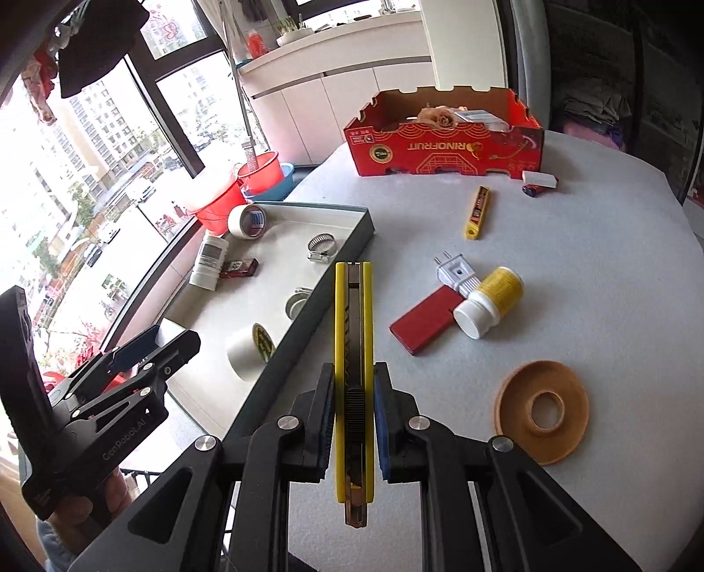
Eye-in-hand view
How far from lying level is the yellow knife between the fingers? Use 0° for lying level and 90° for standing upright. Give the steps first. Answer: Ends: upper (352,262); lower (356,527)
Axis, lower to upper (right, down, forward): x=-0.01, y=-0.95, z=0.30
Up: x=-0.28, y=-0.60, z=-0.75
Result: 20°
